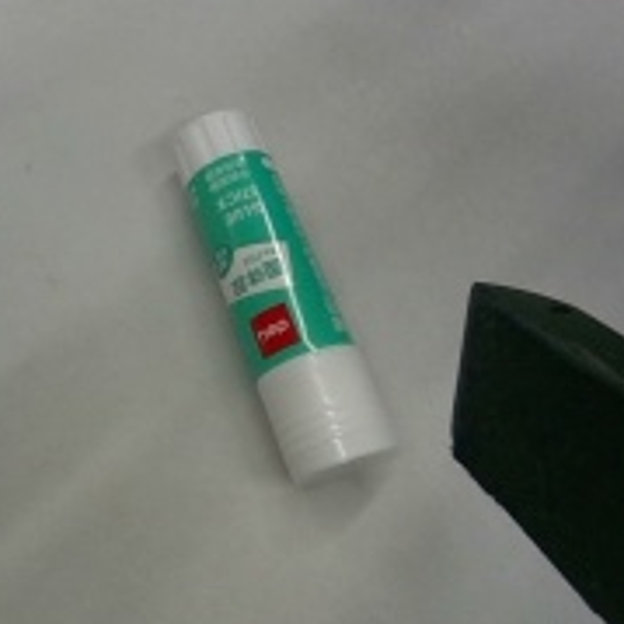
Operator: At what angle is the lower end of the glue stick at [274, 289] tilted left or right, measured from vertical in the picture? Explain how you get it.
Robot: Ends: lower [349, 468]; upper [202, 117]
Result: 23 degrees right
